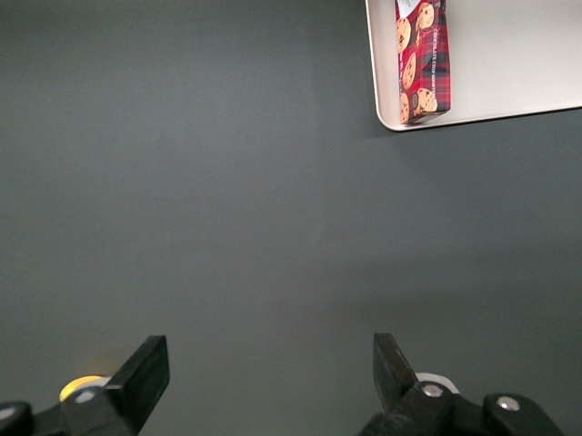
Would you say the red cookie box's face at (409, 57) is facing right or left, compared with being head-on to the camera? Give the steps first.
Normal (right, down, forward): (-0.99, 0.05, -0.13)
Result: Left

